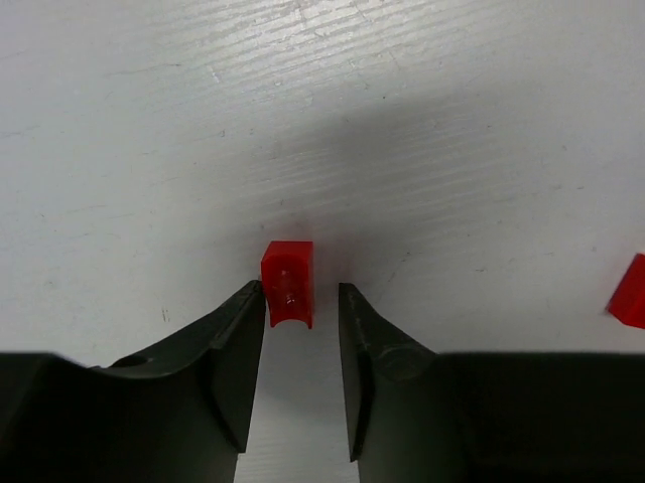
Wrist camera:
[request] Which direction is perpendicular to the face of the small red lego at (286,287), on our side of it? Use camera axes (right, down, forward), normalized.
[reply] [-0.04, 0.40, -0.91]
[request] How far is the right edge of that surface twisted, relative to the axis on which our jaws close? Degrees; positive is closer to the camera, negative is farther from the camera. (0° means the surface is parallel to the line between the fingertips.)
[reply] 3
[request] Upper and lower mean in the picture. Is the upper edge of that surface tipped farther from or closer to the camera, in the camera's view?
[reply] Closer
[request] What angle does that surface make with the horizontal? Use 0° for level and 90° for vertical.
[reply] 3°
